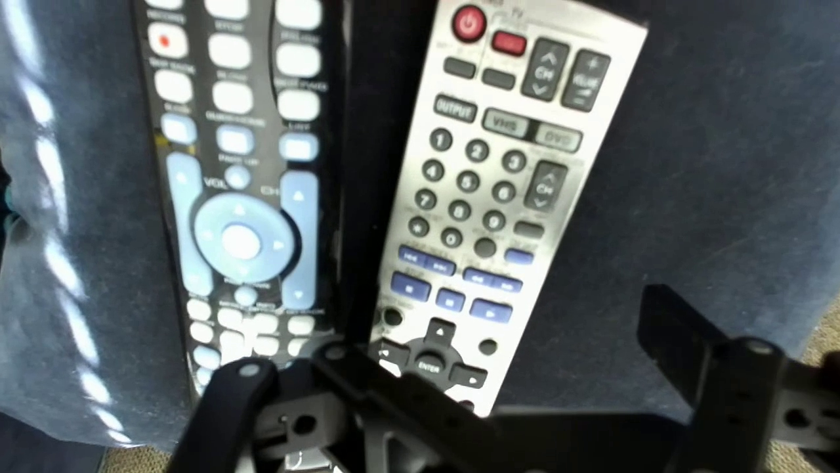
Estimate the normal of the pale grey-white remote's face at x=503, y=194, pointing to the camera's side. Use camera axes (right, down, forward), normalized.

x=-0.05, y=0.43, z=-0.90

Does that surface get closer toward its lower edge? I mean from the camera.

nope

